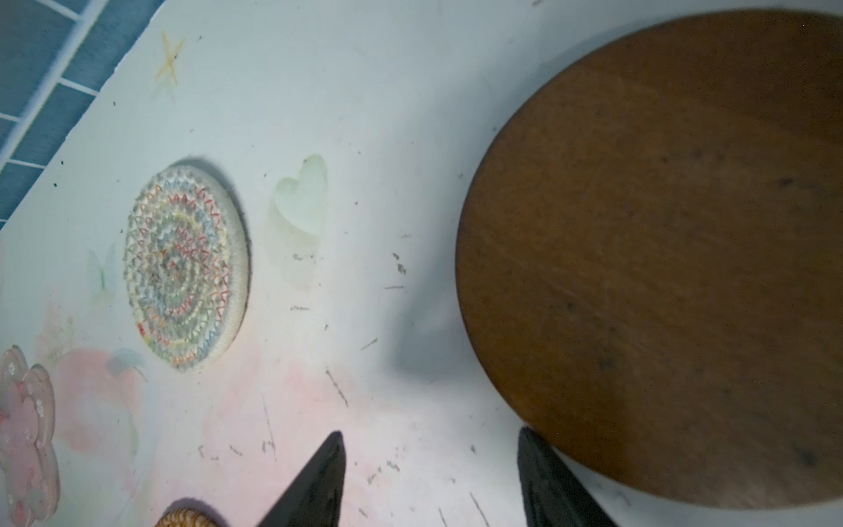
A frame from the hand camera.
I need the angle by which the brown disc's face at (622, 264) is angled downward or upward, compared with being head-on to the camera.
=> 1° down
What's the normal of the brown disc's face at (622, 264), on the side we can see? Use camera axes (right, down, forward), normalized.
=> x=-0.38, y=0.01, z=-0.92
